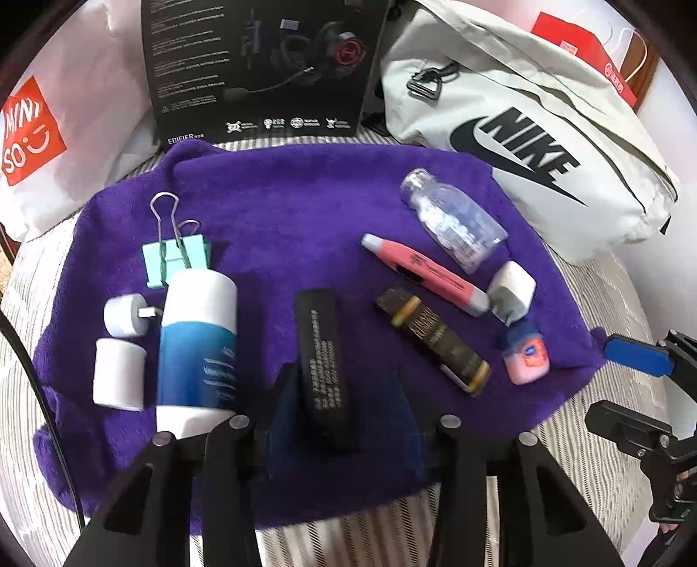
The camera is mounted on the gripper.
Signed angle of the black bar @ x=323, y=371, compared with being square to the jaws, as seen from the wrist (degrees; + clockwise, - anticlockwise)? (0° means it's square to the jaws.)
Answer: -13
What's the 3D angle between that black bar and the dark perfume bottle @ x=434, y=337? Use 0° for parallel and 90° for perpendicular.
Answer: 36°
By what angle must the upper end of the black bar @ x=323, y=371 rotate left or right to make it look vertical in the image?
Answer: turn it 9° right
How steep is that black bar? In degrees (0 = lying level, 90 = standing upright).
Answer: 1°
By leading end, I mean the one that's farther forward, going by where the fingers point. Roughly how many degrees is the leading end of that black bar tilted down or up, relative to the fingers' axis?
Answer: 50° up
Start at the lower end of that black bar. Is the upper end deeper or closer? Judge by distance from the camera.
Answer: deeper
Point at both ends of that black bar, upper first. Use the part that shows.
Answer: x=311, y=288 and x=336, y=453
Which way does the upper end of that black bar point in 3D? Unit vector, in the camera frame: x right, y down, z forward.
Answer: x=-0.17, y=-0.86, z=0.47
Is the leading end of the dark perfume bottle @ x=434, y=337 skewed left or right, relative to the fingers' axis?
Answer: left
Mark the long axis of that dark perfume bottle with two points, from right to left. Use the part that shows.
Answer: x=485, y=386 and x=383, y=290
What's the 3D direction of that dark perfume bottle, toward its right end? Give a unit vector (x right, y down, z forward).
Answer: x=0.72, y=0.65, z=-0.25
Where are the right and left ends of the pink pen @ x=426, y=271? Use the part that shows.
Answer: x=487, y=309 and x=363, y=236
